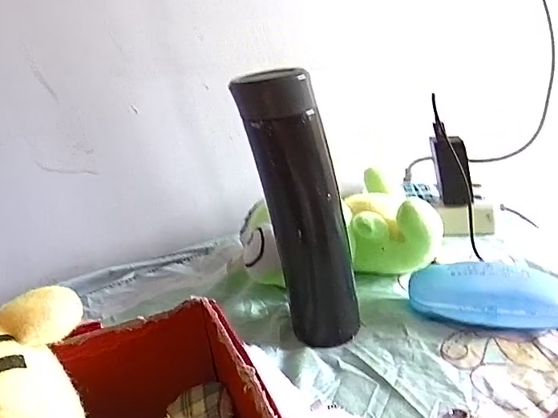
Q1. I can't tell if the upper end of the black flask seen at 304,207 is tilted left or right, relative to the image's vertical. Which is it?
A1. left

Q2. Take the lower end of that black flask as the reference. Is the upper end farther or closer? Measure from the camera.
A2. closer

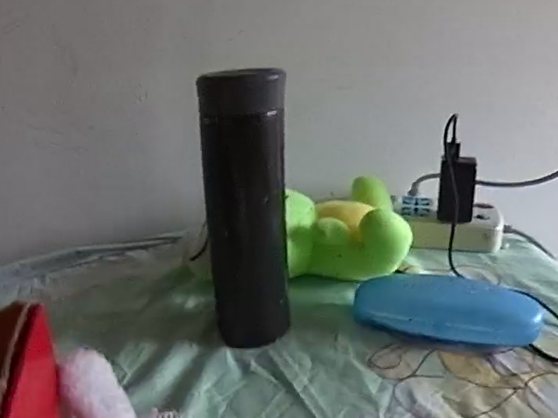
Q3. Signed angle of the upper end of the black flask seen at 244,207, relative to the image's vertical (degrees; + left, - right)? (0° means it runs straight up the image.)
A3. 0

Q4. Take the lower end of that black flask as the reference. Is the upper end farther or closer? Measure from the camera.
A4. closer

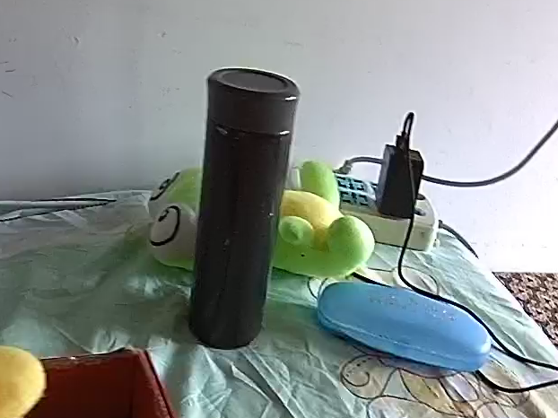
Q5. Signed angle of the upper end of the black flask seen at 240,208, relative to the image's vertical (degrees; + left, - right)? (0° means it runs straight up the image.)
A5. -5

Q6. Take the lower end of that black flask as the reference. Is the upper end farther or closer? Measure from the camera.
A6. closer

